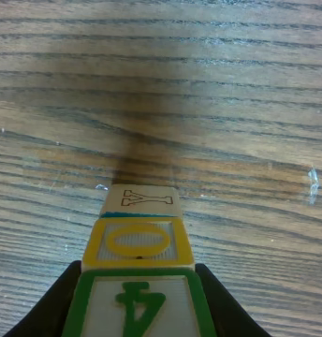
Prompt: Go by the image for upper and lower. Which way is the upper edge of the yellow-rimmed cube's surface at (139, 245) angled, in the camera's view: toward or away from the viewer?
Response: Away from the viewer

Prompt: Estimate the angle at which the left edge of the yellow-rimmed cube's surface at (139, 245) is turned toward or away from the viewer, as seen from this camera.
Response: 5° toward the viewer

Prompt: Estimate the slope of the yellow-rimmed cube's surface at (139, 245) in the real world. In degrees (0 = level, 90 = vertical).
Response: 88°

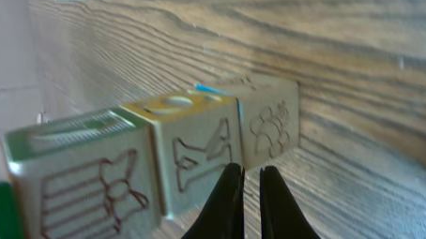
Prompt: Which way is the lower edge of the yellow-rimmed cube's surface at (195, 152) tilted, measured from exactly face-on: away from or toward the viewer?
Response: Away from the viewer

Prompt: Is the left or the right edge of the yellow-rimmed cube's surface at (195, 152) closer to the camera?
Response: The left edge

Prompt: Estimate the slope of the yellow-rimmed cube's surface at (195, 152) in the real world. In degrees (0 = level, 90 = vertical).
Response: 89°

